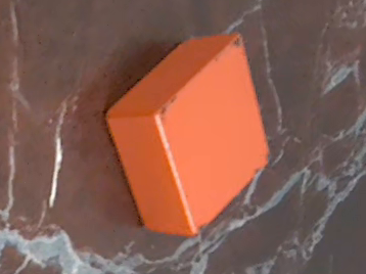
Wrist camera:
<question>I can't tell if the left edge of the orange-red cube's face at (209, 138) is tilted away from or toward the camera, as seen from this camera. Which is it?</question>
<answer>toward</answer>
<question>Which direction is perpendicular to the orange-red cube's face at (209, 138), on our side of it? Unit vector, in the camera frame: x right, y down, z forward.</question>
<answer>x=0.77, y=0.04, z=-0.63</answer>
